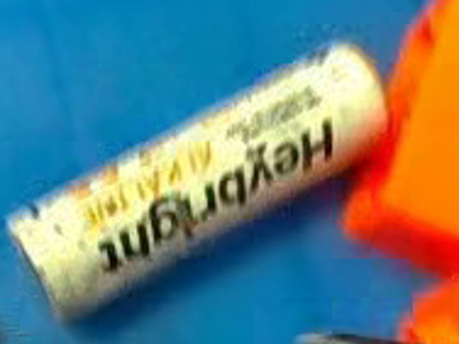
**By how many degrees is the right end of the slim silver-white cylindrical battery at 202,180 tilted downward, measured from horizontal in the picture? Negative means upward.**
-29

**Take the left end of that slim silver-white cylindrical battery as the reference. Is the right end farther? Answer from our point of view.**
Yes.

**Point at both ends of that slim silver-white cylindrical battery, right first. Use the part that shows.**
381,81 and 34,273

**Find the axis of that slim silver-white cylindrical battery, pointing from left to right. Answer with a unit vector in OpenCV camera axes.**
x=0.83, y=-0.45, z=0.33

